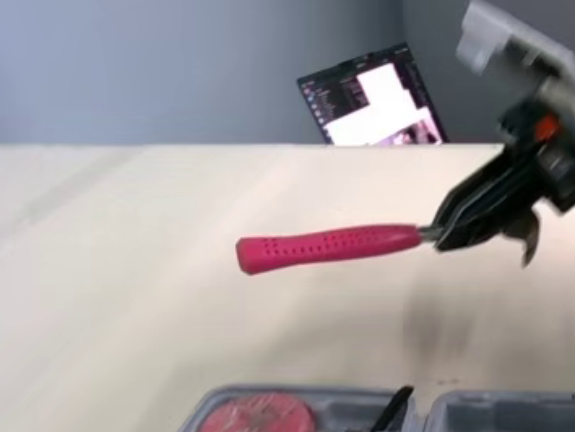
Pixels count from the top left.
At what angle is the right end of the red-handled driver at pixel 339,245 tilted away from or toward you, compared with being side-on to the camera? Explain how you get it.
Ends: right 434,233; left 238,257
Axis, left to right (right, down, forward): (0.98, -0.15, -0.14)
Result: 4° toward me
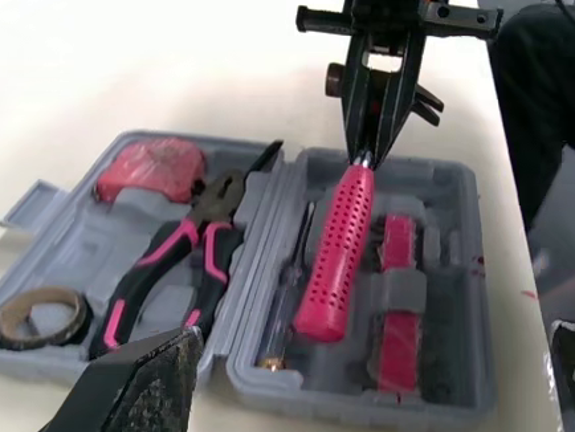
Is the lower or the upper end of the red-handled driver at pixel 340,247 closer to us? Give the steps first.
Ends: lower 315,340; upper 365,152
Axis, upper to lower (right, down, forward): (-0.26, 0.70, -0.67)
Result: the lower end
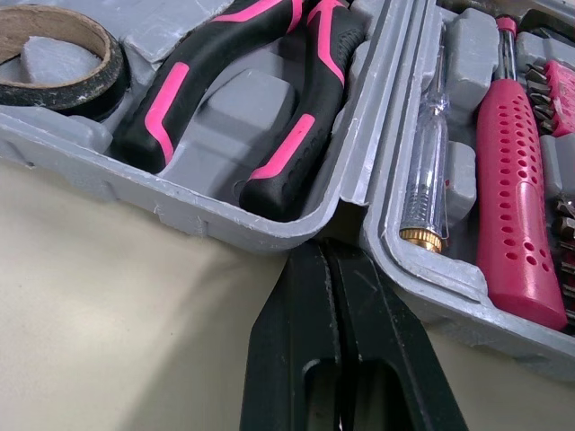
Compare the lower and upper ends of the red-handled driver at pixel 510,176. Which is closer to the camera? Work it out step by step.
Ends: upper 499,18; lower 519,326
Axis, lower to upper (right, down, forward): (0.31, -0.77, 0.56)
Result: the lower end
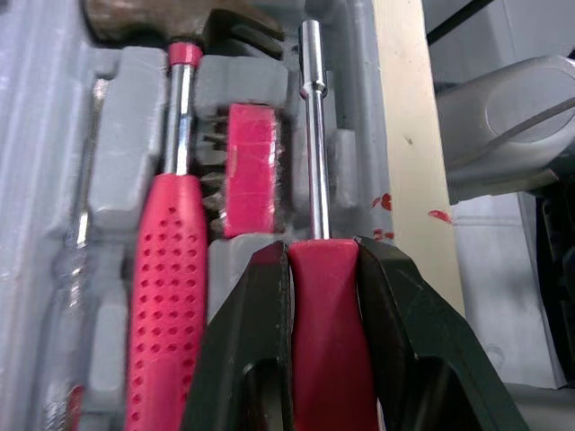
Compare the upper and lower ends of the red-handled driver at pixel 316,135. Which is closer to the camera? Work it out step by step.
Ends: upper 310,19; lower 321,239
Axis, lower to upper (right, down, forward): (-0.03, -0.98, 0.21)
Result: the lower end
